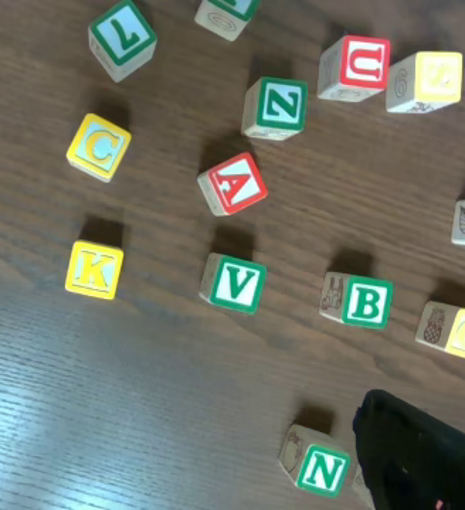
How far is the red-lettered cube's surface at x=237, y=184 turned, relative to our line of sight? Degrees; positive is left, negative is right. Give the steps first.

Normal (right, down, forward): [0.26, 0.09, -0.96]
Result: -16

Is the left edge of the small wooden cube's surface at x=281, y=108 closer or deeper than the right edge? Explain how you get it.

Normal (right, down, forward): [0.25, 0.06, -0.97]
Result: Closer

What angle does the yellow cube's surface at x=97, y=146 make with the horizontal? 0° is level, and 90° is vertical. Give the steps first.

Normal (right, down, forward): [0.28, 0.14, -0.95]
Up: [0.28, 0.06, -0.96]
Result: 5 deg

